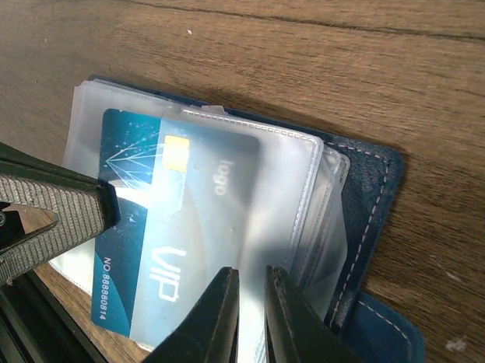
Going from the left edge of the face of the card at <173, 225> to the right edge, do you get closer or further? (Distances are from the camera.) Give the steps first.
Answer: Normal (right, down, forward): (-0.28, 0.13, -0.95)
Result: closer
